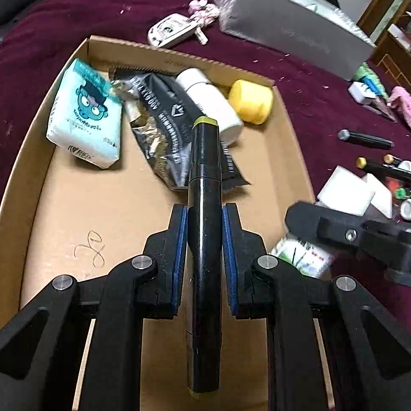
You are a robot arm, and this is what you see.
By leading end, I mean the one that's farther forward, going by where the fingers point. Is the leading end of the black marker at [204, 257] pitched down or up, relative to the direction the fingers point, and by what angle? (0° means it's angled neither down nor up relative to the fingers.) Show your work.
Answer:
Ends: upper [205, 116]; lower [203, 394]
Axis, lower to upper (right, down, forward): x=0.00, y=-0.95, z=0.31
Fingers: x=-0.02, y=-0.47, z=0.88
Result: 44 degrees up
